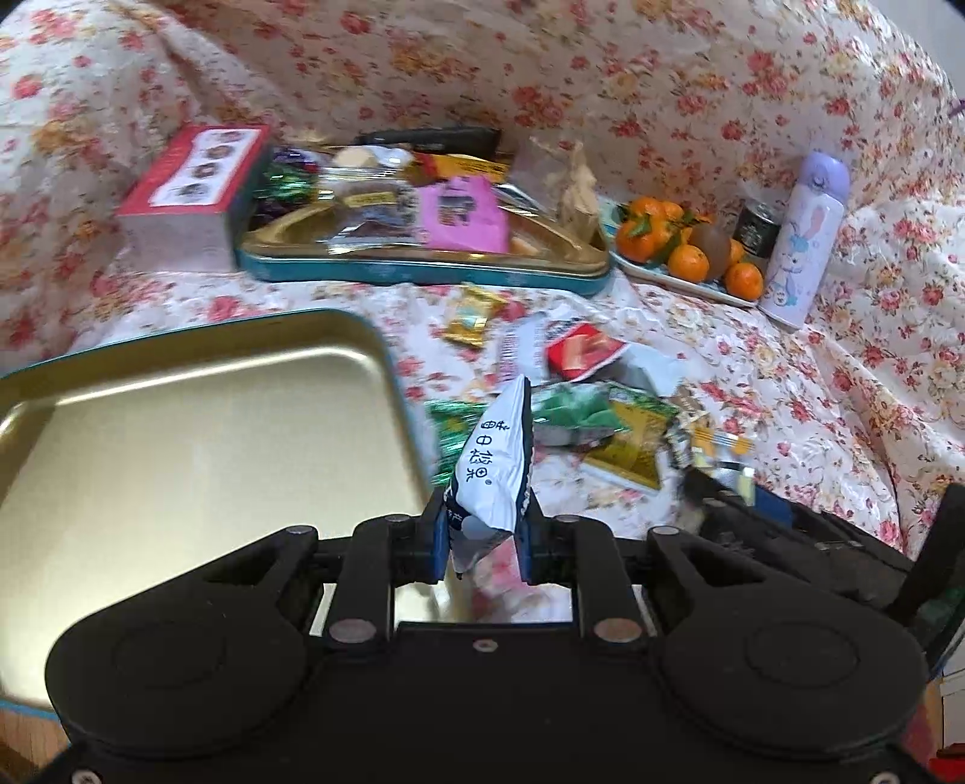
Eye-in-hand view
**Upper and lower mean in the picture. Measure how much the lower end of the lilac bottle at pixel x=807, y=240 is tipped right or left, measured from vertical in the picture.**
17° left

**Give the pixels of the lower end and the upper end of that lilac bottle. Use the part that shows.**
x=778, y=323 and x=829, y=155

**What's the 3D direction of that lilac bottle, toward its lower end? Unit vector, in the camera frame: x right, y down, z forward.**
[-0.18, 0.85, 0.49]

